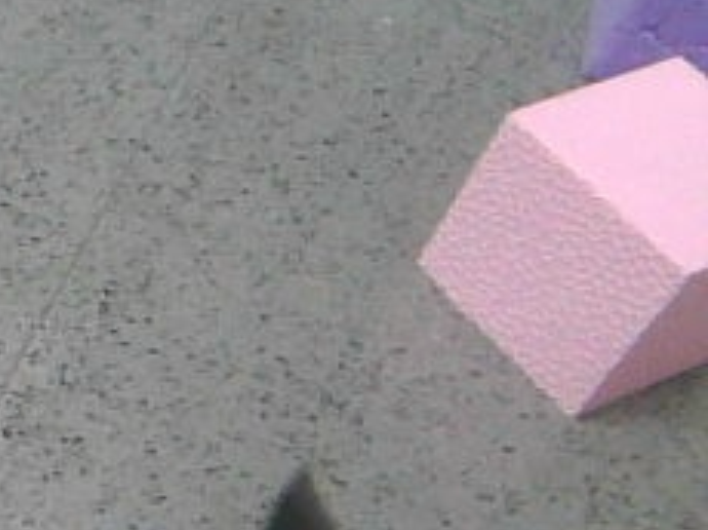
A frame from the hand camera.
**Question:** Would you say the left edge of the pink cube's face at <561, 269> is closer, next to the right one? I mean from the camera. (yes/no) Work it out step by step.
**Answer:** Normal (right, down, forward): [-0.70, 0.30, -0.65]
Result: No.

